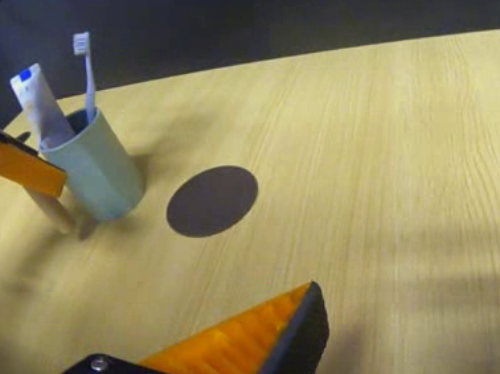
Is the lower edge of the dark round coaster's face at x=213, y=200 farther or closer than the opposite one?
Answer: closer
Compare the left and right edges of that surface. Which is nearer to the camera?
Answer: right
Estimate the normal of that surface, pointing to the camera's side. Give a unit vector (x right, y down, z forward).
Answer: x=-0.38, y=-0.69, z=-0.61
